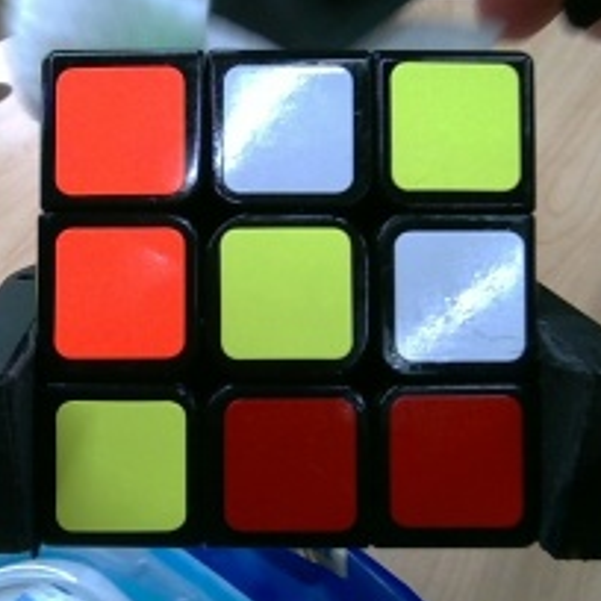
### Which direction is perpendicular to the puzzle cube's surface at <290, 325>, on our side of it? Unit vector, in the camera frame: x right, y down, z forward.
x=0.12, y=-0.02, z=-0.99

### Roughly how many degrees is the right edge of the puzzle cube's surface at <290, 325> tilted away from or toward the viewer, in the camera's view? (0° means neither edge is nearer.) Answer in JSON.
{"direction": "away", "degrees": 6}

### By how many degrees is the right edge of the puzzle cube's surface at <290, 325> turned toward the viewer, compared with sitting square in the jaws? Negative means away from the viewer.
2

